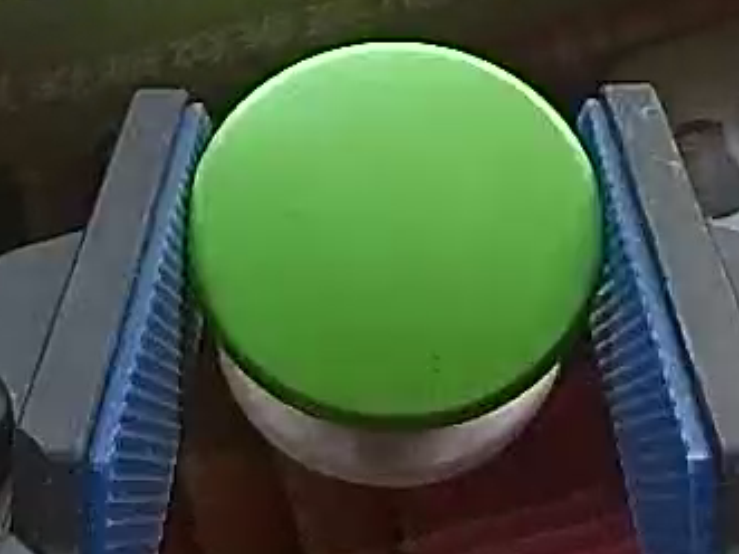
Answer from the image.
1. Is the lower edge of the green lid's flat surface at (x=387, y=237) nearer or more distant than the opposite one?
nearer
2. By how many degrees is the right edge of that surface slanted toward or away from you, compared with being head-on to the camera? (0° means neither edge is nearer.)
0 degrees
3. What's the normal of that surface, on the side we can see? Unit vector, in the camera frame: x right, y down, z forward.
x=-0.01, y=-0.30, z=-0.95
